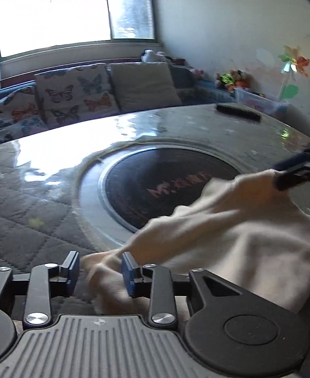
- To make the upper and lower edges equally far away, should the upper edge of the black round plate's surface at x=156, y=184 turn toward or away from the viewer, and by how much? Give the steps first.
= Normal (right, down, forward): (0.05, -0.81, -0.58)
Result: Turn it toward the viewer by 55 degrees
